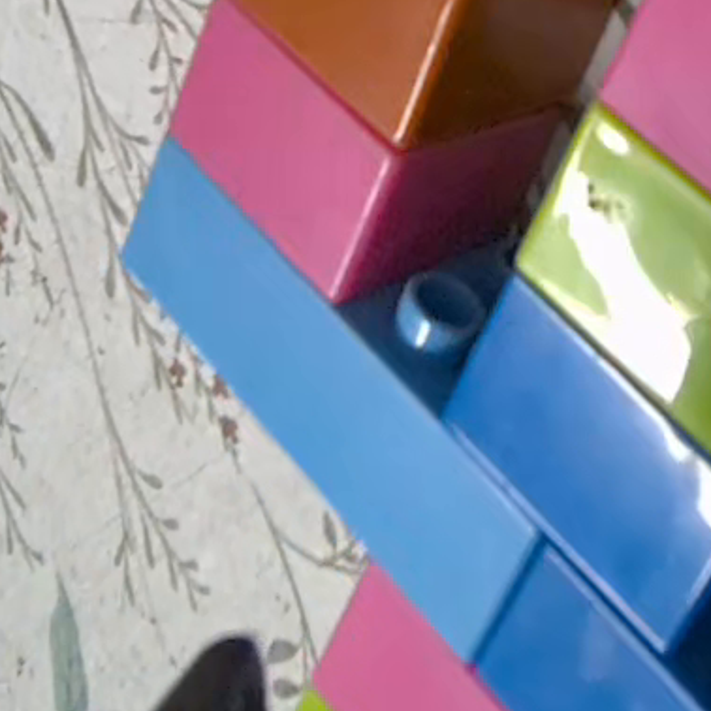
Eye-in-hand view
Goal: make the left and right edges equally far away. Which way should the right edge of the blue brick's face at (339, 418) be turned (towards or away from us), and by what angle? turn it 45° away from us
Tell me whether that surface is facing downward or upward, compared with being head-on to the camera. downward
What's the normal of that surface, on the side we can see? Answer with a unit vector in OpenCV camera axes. x=-0.67, y=0.25, z=-0.70
